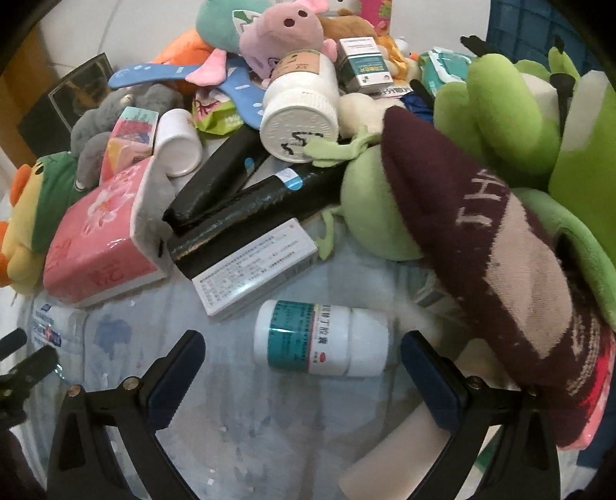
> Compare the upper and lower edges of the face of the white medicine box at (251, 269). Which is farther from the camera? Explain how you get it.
Normal (right, down, forward): x=0.02, y=-0.41, z=-0.91
Result: upper
